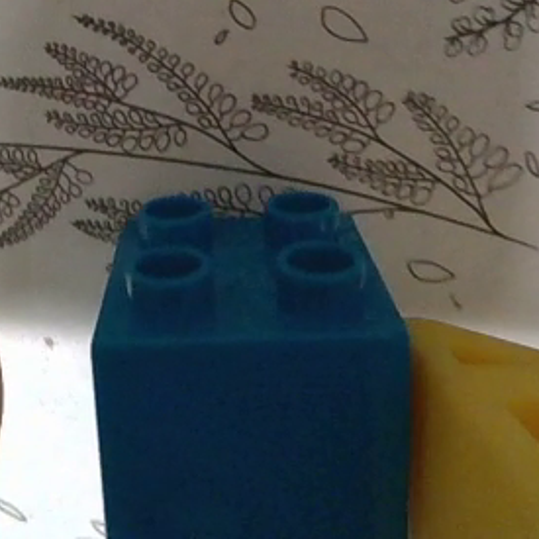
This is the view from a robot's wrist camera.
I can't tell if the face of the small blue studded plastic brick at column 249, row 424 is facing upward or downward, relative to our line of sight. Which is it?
Down

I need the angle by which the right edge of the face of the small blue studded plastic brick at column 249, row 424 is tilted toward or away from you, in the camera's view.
6 degrees away

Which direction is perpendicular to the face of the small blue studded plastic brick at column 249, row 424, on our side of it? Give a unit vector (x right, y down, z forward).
(0.12, 0.39, -0.91)

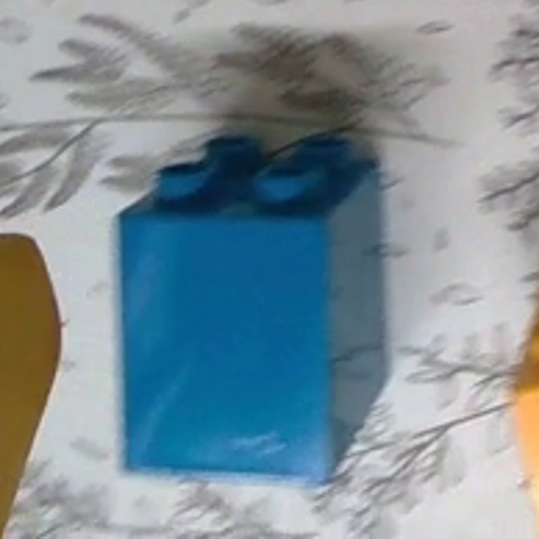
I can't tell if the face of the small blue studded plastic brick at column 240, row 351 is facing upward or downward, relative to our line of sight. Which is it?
Down

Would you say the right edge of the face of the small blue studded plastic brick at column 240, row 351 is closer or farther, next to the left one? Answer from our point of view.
Closer

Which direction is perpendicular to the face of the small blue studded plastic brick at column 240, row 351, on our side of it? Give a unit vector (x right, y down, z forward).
(-0.37, 0.30, -0.88)

